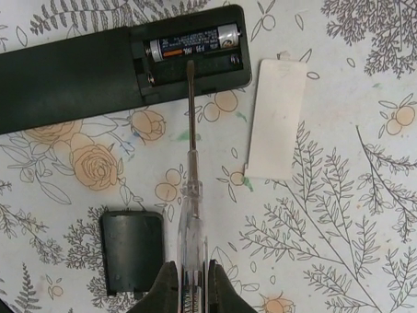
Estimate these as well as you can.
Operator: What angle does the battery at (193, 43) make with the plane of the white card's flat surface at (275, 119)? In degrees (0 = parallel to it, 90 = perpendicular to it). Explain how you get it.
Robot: Ends: right (239, 33); left (147, 53)
Axis, left to right (right, down, forward): x=0.98, y=-0.17, z=-0.04
Other normal: x=-0.03, y=0.19, z=-0.98
Result: 2°
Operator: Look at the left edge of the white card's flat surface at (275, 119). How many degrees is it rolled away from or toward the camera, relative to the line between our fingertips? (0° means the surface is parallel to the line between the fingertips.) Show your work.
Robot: Normal (right, down, forward): x=-0.03, y=0.19, z=-0.98
Line between the fingertips: x=1.00, y=0.00, z=0.02
Result: 3° away from the camera
